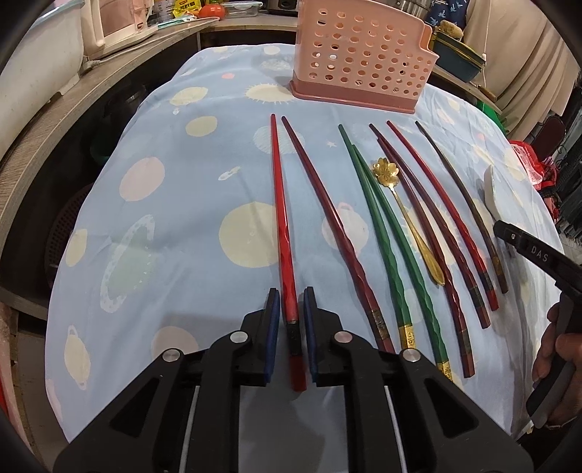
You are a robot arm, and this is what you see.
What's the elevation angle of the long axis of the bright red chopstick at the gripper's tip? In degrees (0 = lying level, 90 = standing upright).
1°.

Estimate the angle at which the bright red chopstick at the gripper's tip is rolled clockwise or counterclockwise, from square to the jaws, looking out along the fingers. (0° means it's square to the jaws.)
Counterclockwise by 8°.

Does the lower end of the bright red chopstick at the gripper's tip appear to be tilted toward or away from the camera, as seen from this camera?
Toward.

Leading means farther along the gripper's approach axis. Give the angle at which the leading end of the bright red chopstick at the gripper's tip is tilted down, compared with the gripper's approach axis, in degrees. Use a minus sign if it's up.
-46

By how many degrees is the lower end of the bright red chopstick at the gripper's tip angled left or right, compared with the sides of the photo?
Right by 6°.

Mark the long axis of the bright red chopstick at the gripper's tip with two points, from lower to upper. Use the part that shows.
(x=300, y=392) and (x=272, y=114)

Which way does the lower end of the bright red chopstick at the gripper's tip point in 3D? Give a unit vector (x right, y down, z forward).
[0.10, 0.87, -0.48]

